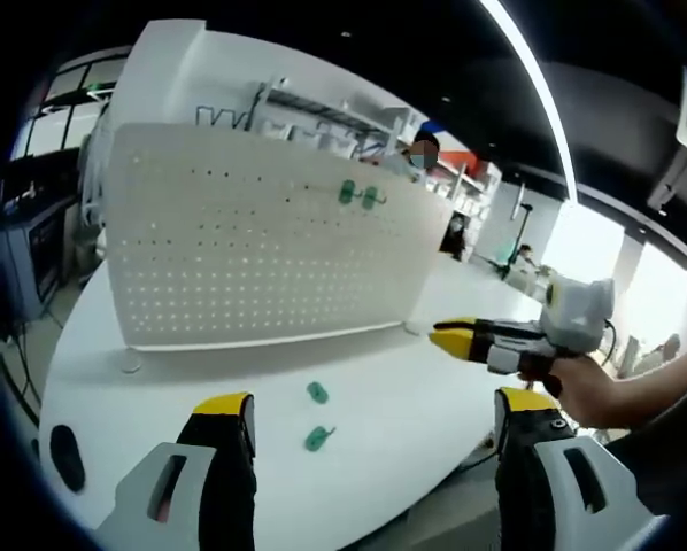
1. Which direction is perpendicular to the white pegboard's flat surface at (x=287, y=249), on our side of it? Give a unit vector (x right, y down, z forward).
[0.49, 0.45, -0.75]
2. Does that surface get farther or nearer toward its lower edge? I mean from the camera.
Farther.
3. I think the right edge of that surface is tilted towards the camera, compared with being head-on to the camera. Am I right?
No.
